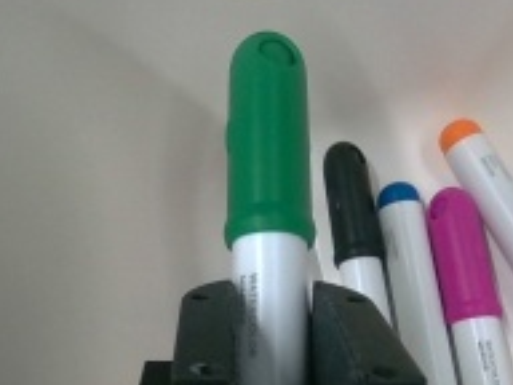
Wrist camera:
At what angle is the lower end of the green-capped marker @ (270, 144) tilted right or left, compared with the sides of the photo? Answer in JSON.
{"direction": "none", "degrees": 0}

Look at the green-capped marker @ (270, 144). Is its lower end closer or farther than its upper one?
Closer

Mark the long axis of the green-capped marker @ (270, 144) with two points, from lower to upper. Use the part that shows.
(271, 247) and (269, 32)

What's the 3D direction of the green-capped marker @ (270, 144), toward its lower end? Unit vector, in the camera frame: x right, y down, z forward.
x=0.00, y=0.89, z=-0.46

